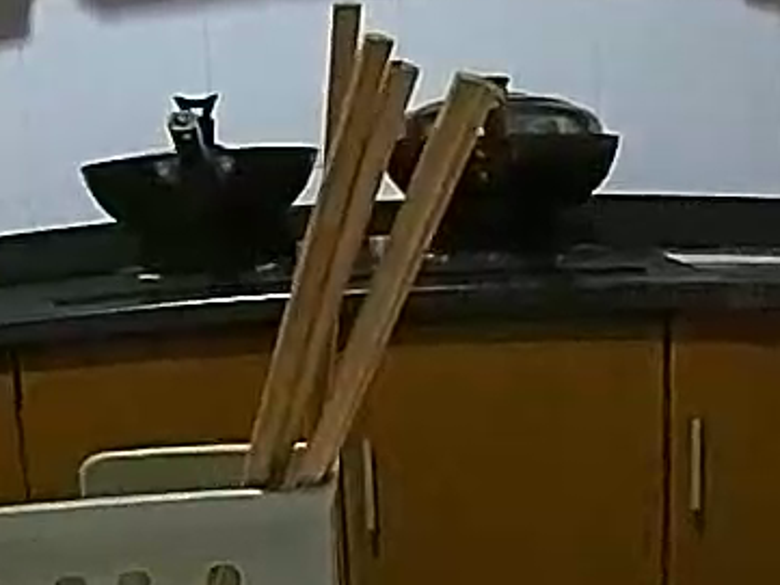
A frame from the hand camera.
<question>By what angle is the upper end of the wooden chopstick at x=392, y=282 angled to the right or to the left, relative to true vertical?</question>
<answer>24 degrees to the right.</answer>
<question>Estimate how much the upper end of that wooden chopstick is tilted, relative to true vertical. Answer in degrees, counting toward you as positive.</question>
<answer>15</answer>
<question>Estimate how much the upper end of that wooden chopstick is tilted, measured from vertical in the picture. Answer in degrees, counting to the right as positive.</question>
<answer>22</answer>
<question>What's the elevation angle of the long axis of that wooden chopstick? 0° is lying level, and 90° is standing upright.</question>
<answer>63 degrees.</answer>
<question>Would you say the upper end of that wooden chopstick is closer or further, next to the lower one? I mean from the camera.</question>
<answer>Closer.</answer>
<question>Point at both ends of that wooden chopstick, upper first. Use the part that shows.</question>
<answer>x=480, y=75 and x=307, y=492</answer>
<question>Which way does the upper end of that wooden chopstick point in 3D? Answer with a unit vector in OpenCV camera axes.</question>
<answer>(0.36, -0.89, -0.29)</answer>
